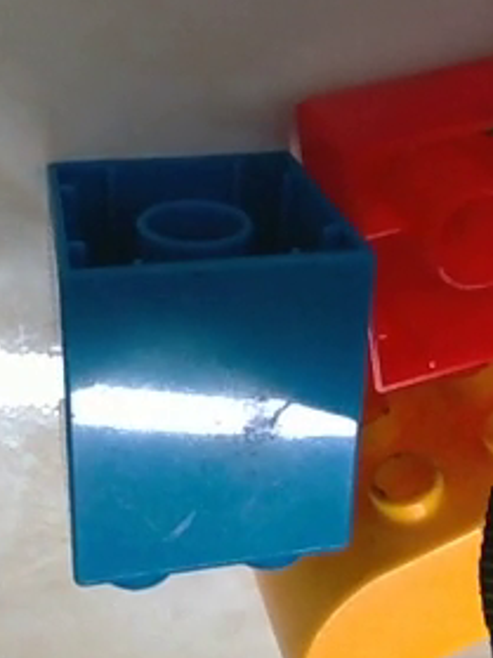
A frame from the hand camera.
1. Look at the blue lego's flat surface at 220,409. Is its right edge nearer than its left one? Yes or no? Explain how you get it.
Normal (right, down, forward): x=0.24, y=0.47, z=-0.85
Result: no
